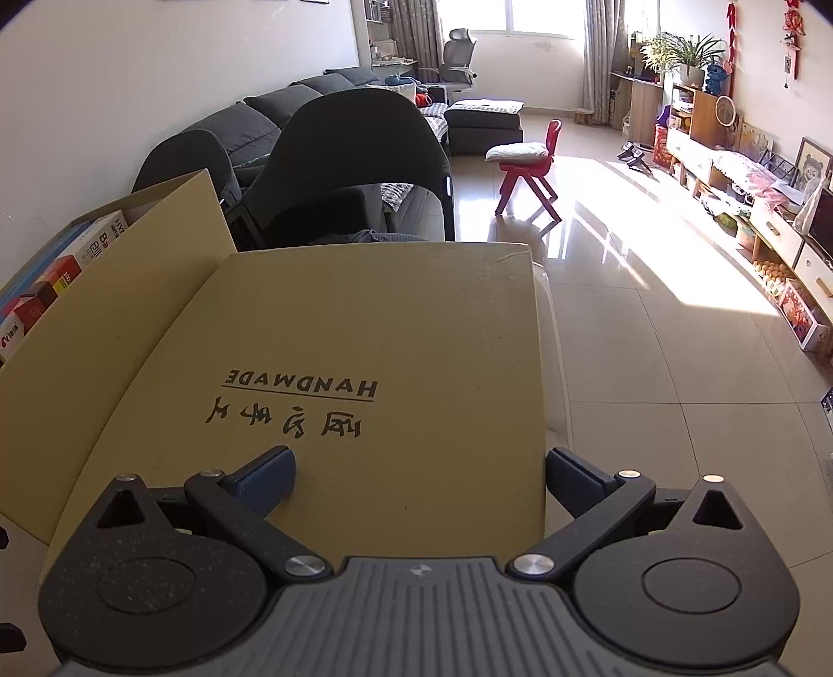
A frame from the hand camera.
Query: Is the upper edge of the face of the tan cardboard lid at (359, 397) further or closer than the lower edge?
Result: further
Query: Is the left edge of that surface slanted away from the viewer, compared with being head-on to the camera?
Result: yes
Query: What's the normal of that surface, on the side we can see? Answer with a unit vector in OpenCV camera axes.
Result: (-0.11, -0.72, -0.68)
